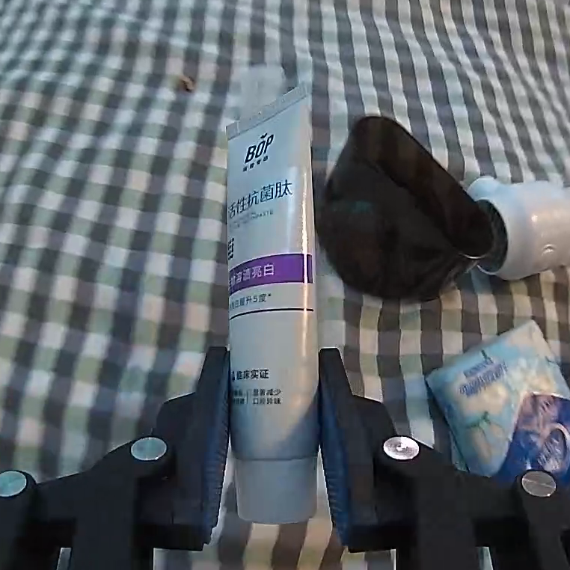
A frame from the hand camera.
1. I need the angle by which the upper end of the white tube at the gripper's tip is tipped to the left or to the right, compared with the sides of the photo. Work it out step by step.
Ends: upper (269, 87); lower (271, 523)
Result: 0°.
